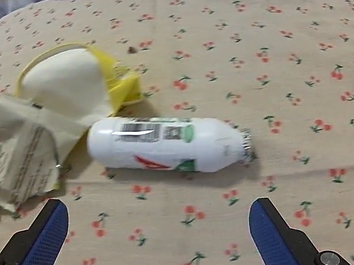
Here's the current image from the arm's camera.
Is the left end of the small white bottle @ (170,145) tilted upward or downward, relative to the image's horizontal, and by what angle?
Upward by 1 degree.

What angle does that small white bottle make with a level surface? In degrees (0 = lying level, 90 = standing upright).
3 degrees.

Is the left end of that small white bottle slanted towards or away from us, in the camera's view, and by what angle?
Away from us by 10 degrees.

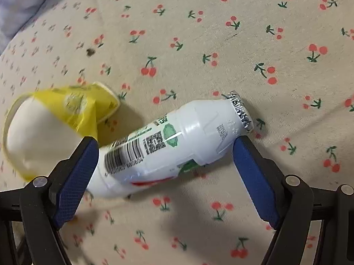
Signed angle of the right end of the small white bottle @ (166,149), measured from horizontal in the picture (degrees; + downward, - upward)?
-26

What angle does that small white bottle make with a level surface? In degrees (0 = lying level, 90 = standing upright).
5 degrees.

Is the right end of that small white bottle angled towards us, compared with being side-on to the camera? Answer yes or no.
Yes.

